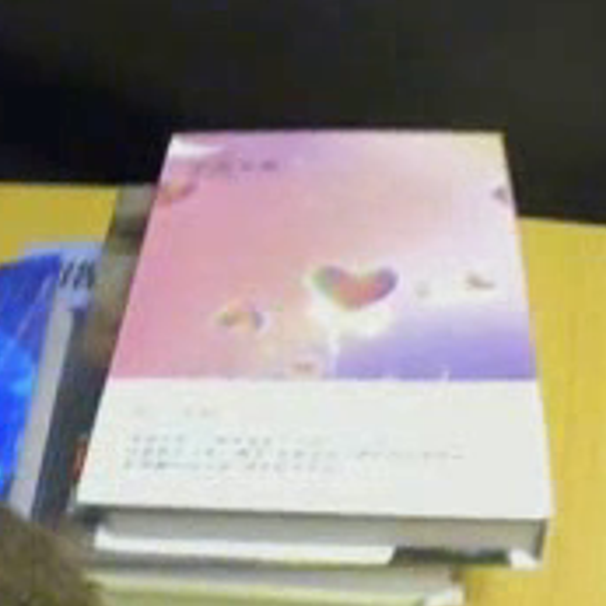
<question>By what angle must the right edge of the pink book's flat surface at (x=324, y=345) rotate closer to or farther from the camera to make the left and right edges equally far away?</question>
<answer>Turn it 3° farther from the camera.</answer>
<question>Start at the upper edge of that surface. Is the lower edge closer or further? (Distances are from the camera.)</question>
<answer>Closer.</answer>
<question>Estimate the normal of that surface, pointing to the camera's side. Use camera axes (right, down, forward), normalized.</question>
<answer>[-0.05, -0.77, -0.64]</answer>
